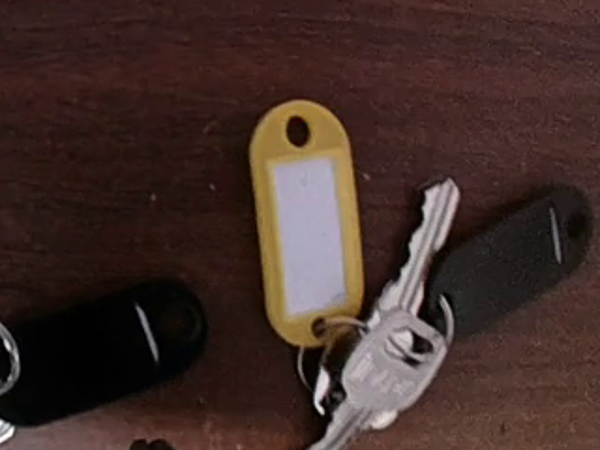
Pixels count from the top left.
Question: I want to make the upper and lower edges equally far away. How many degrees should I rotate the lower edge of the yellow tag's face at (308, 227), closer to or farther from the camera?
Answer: turn it closer to the camera by 4 degrees

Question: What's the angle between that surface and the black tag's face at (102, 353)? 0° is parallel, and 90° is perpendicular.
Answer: 1 degree

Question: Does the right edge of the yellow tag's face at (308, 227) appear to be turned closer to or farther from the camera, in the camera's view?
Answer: farther

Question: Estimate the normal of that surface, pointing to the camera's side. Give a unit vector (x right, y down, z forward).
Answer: x=0.35, y=0.06, z=-0.93

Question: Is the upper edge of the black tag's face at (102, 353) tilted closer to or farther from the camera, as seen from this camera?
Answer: closer

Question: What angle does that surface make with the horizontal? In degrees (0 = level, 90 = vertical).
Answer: 5 degrees

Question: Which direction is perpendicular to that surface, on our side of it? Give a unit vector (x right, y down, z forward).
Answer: x=0.36, y=0.08, z=-0.93

